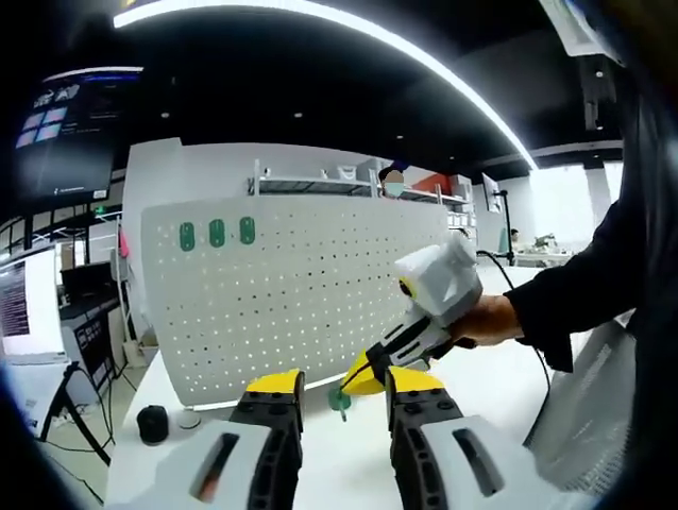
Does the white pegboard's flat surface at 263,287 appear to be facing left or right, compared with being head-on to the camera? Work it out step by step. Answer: Normal (right, down, forward): [0.46, 0.00, -0.89]
Result: right
